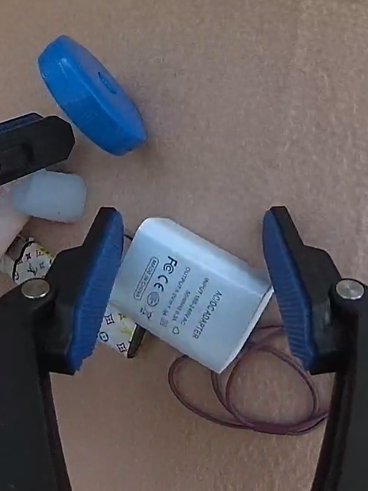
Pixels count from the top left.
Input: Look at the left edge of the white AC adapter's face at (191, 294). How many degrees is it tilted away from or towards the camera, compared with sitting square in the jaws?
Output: away from the camera by 21°
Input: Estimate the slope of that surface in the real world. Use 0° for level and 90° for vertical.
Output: 2°
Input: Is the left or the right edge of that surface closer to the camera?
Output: the right edge
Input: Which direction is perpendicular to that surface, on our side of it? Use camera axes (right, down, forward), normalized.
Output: (-0.37, 0.05, -0.93)
